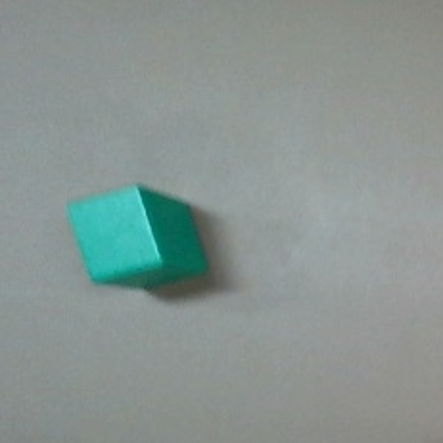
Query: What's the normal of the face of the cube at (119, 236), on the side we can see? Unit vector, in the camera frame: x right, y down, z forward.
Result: [-0.47, -0.13, -0.87]
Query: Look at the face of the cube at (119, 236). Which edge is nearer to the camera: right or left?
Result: The right edge
